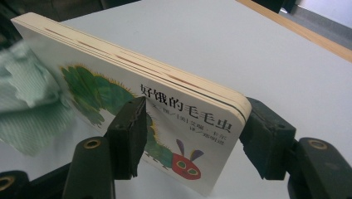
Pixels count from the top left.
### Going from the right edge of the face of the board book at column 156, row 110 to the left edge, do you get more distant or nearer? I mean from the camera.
More distant

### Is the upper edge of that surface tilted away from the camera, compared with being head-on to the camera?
Nope

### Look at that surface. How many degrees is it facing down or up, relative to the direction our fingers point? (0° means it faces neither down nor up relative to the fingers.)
27 degrees down

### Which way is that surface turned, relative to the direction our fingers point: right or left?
Left

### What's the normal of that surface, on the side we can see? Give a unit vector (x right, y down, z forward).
(-0.50, 0.61, -0.62)

